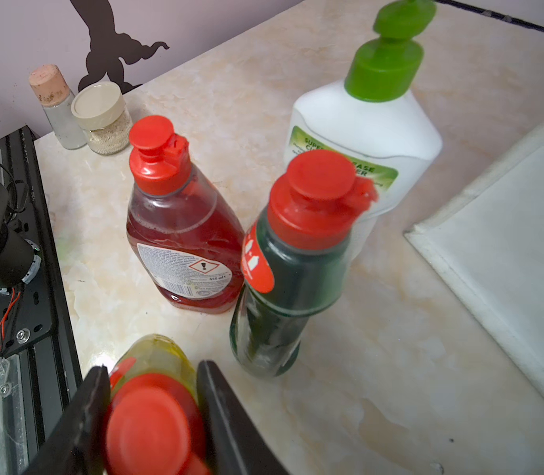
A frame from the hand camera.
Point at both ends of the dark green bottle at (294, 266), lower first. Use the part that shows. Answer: (249, 372) and (341, 153)
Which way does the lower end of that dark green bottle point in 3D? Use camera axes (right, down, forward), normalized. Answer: [-0.24, 0.75, 0.61]
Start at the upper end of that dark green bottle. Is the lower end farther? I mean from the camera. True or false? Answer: true
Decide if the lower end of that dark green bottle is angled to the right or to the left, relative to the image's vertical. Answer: left
